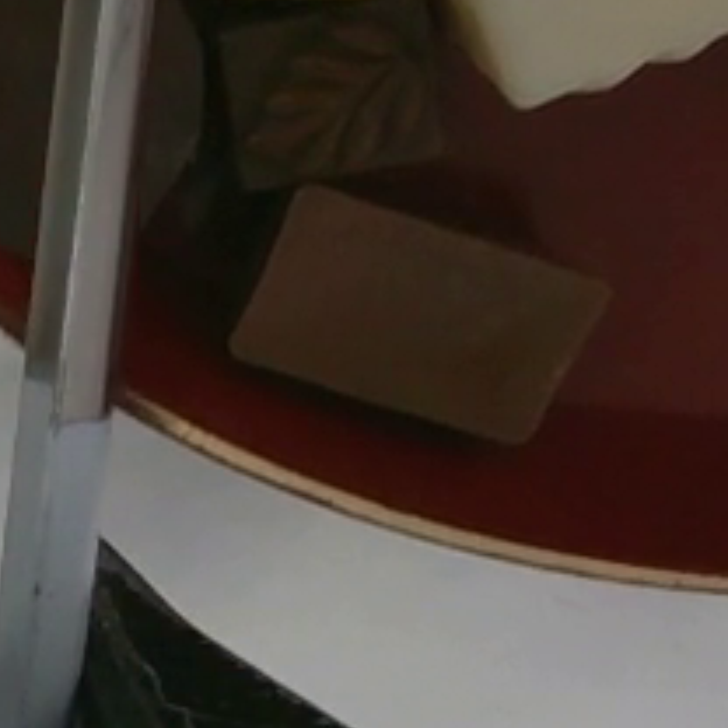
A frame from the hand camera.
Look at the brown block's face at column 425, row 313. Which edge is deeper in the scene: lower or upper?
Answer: lower
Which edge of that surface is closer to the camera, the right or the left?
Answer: left
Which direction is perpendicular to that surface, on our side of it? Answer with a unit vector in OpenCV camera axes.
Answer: x=0.23, y=0.42, z=-0.88
